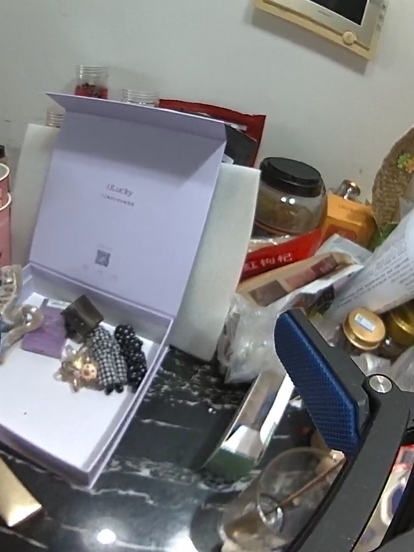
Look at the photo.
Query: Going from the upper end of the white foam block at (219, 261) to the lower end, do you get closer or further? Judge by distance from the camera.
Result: further
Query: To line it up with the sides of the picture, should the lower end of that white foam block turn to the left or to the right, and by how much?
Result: turn it right by 15 degrees
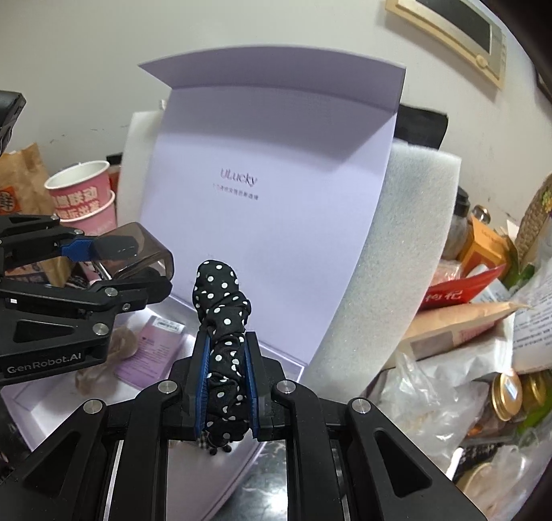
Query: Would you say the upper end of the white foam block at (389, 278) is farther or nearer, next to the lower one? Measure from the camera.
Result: nearer
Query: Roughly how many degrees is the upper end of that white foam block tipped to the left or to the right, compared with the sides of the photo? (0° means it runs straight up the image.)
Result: right by 20 degrees
